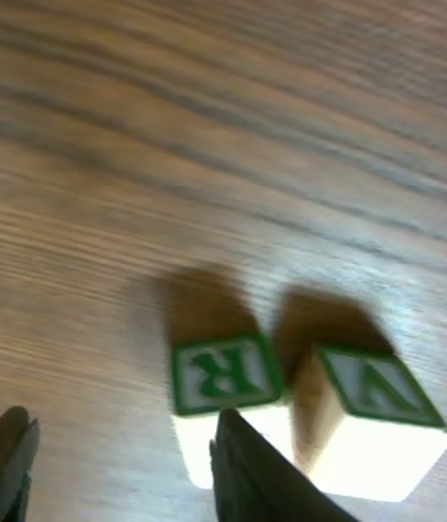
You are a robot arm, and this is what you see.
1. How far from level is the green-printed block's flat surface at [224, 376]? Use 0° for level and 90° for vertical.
84 degrees
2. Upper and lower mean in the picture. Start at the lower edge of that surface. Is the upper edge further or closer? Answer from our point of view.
Further
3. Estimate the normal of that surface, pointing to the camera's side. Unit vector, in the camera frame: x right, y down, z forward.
x=-0.15, y=-0.78, z=-0.61
